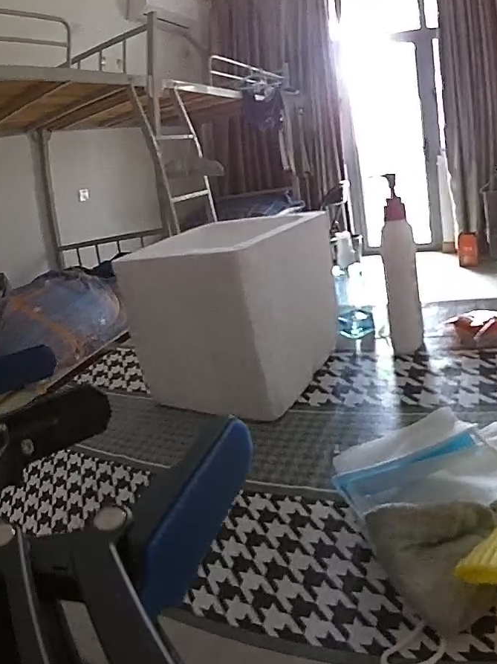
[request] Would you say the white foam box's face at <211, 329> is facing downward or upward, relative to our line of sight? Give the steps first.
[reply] Normal (right, down, forward): x=-0.51, y=0.40, z=-0.76
Result: Down.
